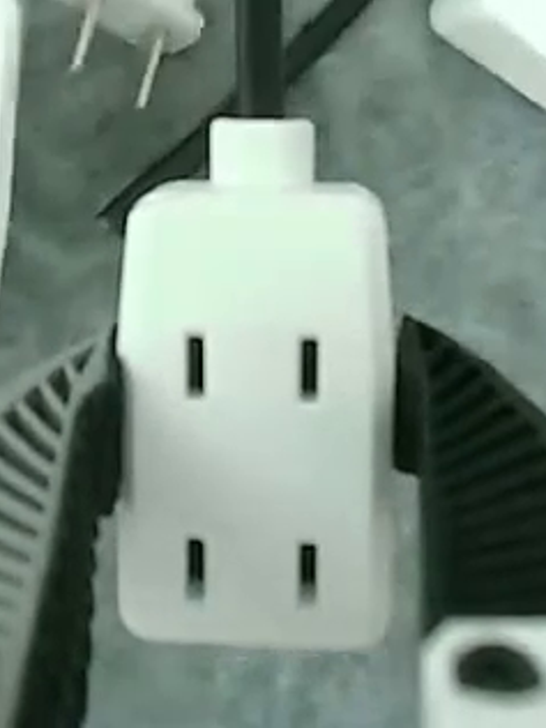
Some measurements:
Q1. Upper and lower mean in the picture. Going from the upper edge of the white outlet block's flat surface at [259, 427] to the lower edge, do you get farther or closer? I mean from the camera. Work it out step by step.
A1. Normal (right, down, forward): [-0.12, 0.18, -0.98]
Result: Farther

